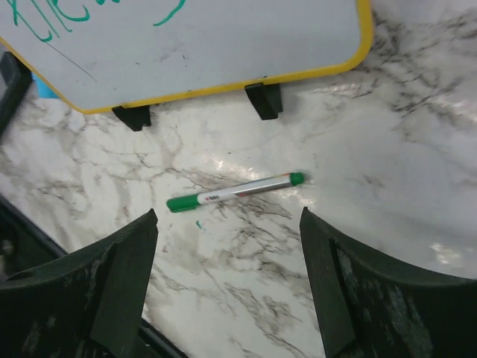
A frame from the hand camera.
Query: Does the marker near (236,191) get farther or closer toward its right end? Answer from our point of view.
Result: closer
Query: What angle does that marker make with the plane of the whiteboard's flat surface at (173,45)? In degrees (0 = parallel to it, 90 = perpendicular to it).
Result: 12 degrees
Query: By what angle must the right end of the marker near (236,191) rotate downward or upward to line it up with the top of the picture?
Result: turn it down by 12 degrees
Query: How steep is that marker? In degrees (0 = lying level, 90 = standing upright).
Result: 3 degrees
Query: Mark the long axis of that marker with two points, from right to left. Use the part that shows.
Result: (304,177) and (167,206)
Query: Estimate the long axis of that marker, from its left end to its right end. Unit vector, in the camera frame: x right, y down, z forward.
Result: x=0.84, y=-0.20, z=-0.50
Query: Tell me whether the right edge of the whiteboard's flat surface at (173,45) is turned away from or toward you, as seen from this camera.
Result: toward
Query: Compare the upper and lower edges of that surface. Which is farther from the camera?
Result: lower
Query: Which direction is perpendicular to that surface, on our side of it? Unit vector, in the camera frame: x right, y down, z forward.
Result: x=-0.34, y=0.80, z=-0.49
